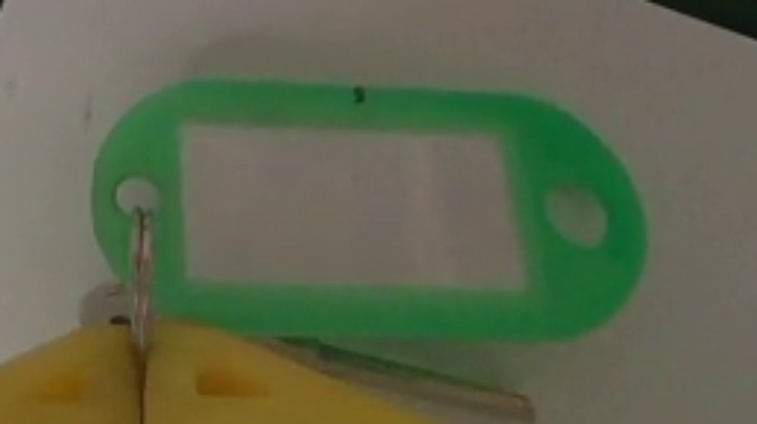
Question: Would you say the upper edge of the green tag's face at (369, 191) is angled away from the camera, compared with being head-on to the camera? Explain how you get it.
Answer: Normal (right, down, forward): x=0.15, y=0.16, z=-0.98
Result: no

